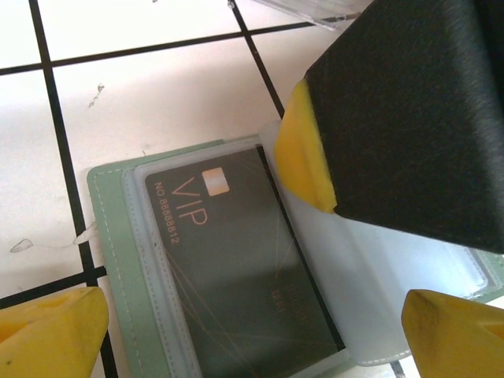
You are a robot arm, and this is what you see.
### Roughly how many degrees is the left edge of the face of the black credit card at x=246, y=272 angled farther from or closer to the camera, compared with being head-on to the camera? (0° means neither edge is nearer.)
10 deg closer to the camera

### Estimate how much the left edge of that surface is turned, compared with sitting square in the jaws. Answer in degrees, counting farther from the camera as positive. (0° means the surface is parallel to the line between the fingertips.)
-11

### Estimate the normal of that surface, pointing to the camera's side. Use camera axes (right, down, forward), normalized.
(0.19, -0.33, -0.93)

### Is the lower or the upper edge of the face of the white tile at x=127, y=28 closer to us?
the lower edge

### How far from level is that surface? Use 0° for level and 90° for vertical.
3 deg

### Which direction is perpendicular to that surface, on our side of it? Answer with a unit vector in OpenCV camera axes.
(0.16, -0.35, -0.92)

